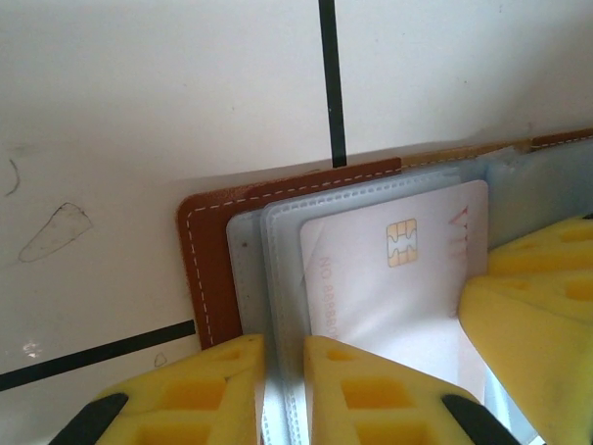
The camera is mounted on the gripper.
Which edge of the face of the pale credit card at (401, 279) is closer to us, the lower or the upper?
upper
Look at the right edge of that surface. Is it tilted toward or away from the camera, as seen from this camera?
away
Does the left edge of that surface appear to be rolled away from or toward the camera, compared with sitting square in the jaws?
toward
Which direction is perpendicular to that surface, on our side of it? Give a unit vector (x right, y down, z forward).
[0.38, 0.23, -0.90]
